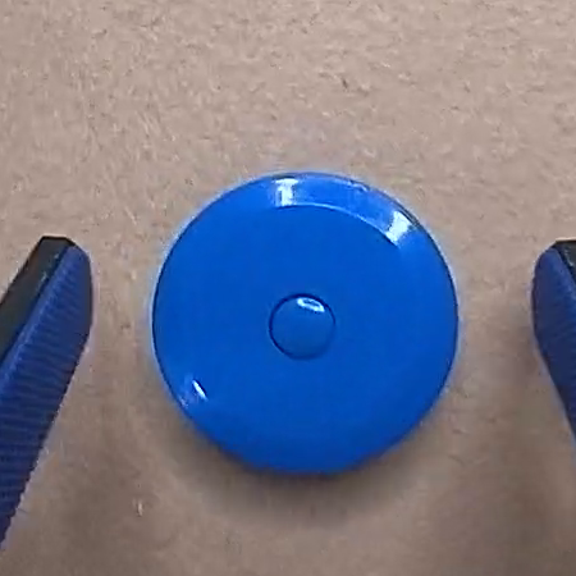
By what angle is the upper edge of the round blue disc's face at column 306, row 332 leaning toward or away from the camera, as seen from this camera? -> 8° toward
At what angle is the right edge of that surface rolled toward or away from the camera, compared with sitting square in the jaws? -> 4° toward
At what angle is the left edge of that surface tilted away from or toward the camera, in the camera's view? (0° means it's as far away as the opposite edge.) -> 4° away
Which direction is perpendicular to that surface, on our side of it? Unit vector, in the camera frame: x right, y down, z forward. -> (-0.10, 0.09, -0.99)
